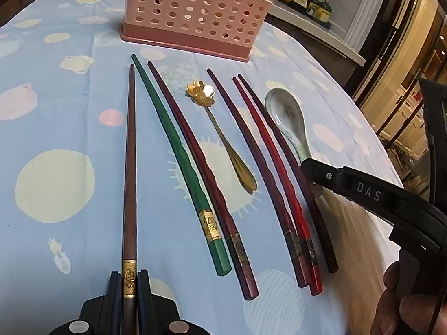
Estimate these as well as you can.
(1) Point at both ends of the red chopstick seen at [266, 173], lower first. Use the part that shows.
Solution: [304, 286] and [207, 69]
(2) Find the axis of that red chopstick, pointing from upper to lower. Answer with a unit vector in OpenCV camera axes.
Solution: x=0.30, y=0.78, z=-0.55
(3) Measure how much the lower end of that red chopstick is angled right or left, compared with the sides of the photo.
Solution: 24 degrees right
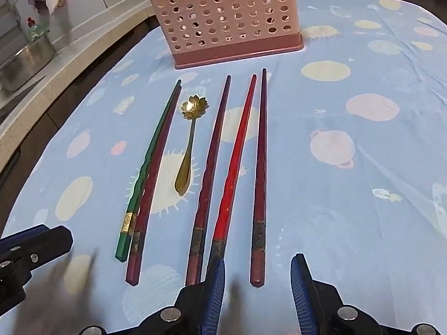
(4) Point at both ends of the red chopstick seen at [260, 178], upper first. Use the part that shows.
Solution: [264, 69] and [257, 287]
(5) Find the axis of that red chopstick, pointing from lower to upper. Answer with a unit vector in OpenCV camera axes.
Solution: x=0.11, y=-0.75, z=0.66
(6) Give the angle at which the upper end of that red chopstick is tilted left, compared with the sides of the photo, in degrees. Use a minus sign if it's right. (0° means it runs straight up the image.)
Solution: -2
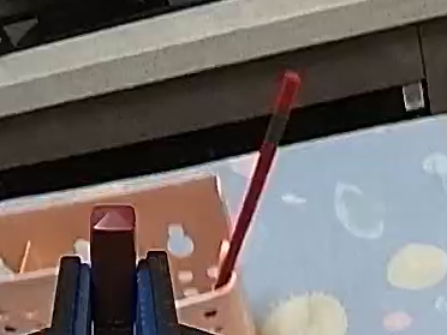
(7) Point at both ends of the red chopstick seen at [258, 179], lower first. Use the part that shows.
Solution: [218, 287] and [295, 70]
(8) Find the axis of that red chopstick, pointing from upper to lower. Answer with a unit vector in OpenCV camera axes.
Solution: x=-0.29, y=0.88, z=0.37
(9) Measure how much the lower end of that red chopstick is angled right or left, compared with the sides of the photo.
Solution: 20 degrees left
